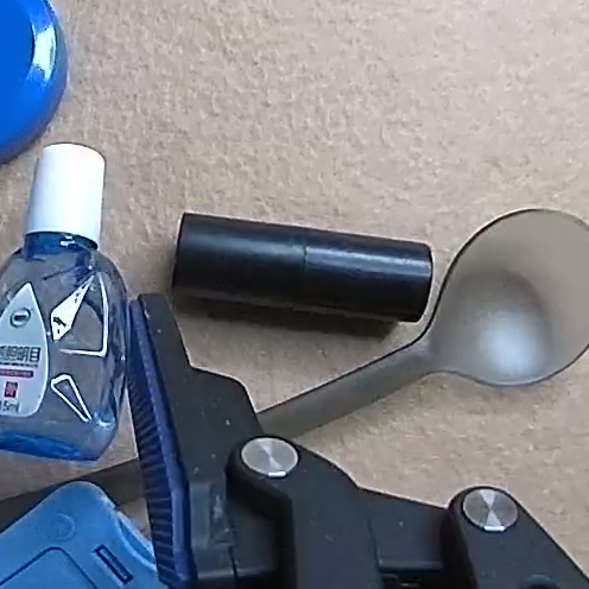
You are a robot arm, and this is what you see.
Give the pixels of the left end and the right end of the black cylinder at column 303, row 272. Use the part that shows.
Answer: column 174, row 250 and column 431, row 290
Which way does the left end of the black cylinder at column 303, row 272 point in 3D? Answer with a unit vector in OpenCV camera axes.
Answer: [-0.98, -0.17, -0.12]
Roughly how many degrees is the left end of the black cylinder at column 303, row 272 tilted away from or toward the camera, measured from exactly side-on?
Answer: Toward by 8 degrees.
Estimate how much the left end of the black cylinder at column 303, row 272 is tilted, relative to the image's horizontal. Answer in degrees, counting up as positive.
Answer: 9
